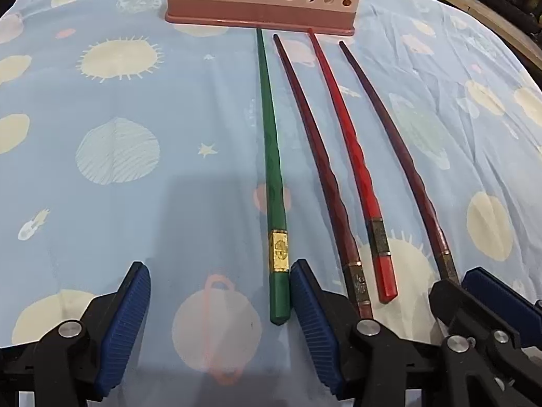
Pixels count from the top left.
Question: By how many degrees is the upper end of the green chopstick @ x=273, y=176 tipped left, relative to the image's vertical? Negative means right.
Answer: 4

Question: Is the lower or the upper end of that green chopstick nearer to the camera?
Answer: Lower

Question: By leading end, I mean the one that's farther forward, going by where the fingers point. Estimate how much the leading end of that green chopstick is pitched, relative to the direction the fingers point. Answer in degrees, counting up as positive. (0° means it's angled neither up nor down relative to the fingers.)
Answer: 37

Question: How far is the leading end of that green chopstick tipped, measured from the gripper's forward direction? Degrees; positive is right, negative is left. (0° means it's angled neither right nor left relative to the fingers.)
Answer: 4

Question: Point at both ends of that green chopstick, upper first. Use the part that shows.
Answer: x=258, y=28 and x=280, y=325

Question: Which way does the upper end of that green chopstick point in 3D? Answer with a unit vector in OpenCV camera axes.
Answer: [-0.05, -0.83, 0.56]

